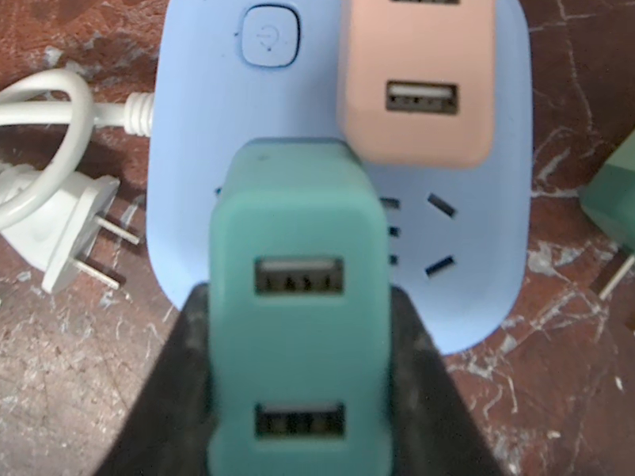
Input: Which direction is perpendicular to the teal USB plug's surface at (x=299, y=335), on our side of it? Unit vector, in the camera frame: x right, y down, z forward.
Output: [0.07, 0.30, -0.95]
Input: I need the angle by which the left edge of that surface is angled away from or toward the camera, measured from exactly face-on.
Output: Toward the camera by 2°
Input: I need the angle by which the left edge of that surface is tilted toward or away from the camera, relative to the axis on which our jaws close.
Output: Toward the camera by 1°
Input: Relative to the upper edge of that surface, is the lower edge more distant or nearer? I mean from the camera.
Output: More distant
